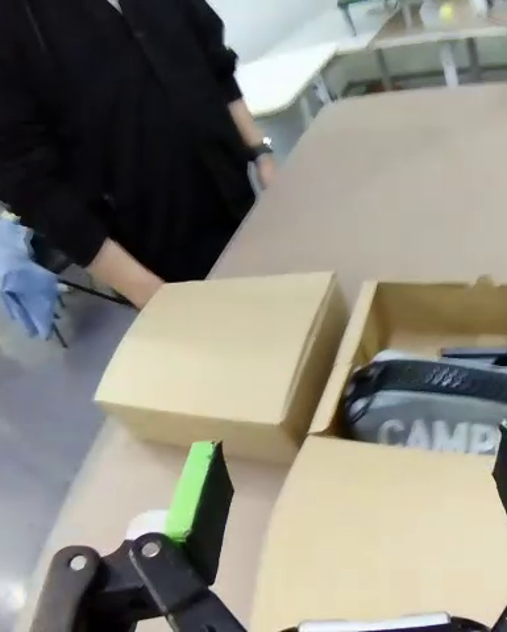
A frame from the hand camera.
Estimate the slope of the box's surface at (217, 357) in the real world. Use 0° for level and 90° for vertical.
2 deg.

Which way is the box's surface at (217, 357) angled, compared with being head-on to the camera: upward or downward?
Up.

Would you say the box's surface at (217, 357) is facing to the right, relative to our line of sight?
No.

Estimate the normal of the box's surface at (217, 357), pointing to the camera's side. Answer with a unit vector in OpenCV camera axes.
(-0.39, -0.64, -0.66)

